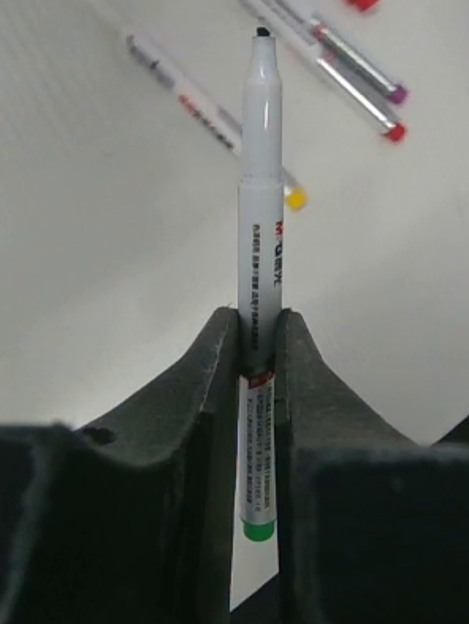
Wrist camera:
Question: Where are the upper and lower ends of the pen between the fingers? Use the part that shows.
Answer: <264, 27> and <255, 540>

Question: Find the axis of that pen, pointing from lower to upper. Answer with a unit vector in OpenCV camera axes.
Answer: (0.00, -0.90, -0.43)

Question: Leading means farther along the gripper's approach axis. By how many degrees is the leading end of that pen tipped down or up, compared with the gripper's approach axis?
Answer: 60° up

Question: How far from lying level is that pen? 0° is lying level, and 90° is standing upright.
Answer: 18°

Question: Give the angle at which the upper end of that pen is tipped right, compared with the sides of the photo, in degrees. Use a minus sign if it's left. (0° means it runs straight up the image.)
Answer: 1

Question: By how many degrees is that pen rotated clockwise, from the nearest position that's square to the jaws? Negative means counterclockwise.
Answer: 3

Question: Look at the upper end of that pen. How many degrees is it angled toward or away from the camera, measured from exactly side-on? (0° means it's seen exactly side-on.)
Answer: 26° toward

